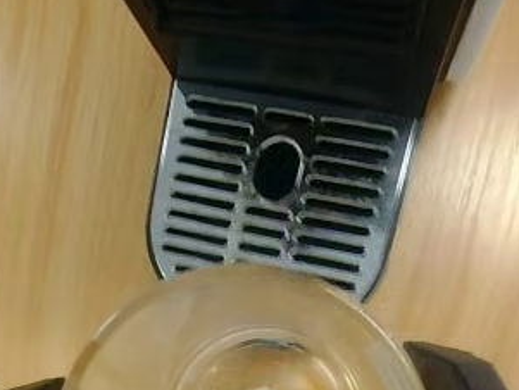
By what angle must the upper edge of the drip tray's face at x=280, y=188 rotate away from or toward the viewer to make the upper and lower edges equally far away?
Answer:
turn it 15° toward the viewer
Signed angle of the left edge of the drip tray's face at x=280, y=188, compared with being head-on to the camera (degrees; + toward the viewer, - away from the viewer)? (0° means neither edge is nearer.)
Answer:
-6
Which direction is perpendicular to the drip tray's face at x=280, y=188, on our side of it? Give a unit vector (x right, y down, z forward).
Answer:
[-0.14, -0.25, -0.96]
